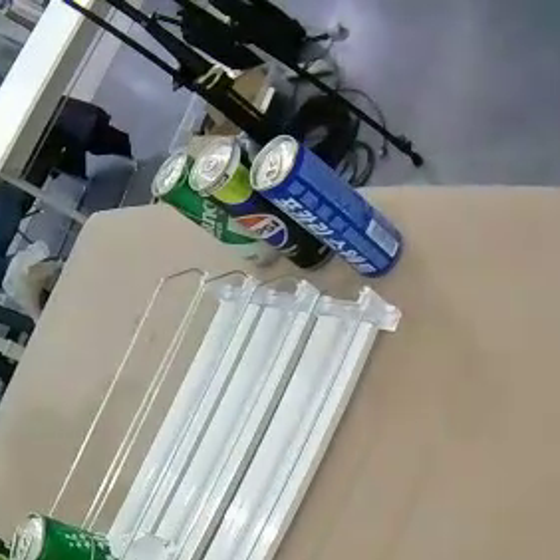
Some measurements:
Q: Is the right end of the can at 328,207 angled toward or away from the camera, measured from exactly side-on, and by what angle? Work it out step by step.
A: Ends: right 394,265; left 260,152
Axis, left to right (right, down, forward): [0.70, 0.51, 0.51]
Result: Away by 31°
